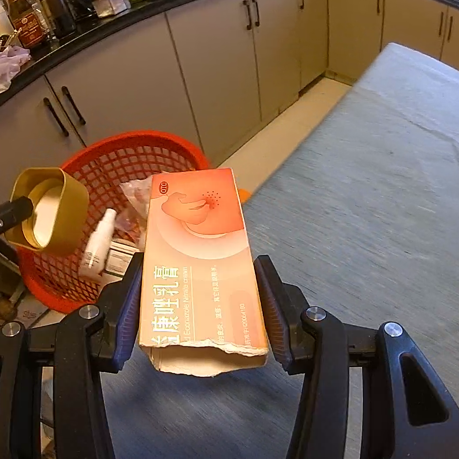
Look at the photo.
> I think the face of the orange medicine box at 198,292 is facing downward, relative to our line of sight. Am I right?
Nope.
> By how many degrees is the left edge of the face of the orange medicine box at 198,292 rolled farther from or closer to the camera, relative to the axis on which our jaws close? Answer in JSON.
{"direction": "farther", "degrees": 2}
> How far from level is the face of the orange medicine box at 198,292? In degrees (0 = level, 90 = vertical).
14°.
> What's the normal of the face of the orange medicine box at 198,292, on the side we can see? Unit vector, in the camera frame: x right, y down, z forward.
x=0.05, y=-0.67, z=-0.74
